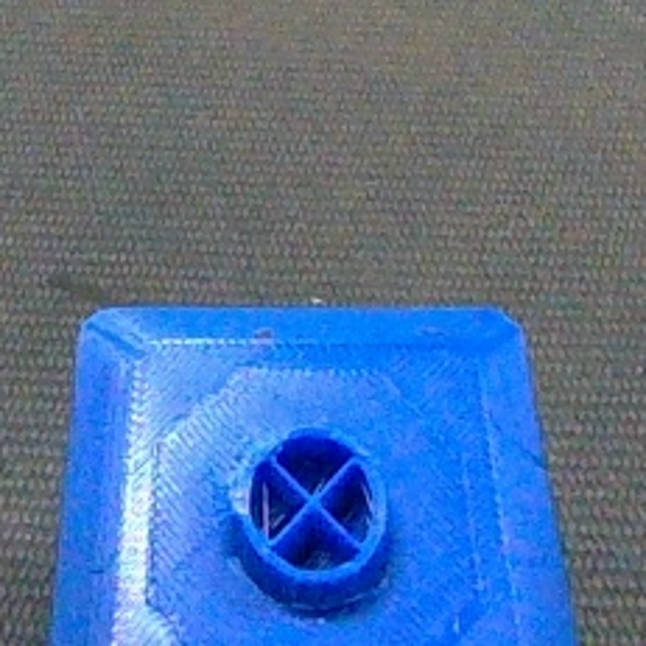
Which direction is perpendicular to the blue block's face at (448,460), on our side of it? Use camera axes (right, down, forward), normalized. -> x=0.13, y=-0.49, z=-0.86
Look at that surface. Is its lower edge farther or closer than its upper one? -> closer
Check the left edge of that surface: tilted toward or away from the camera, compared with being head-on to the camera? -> toward
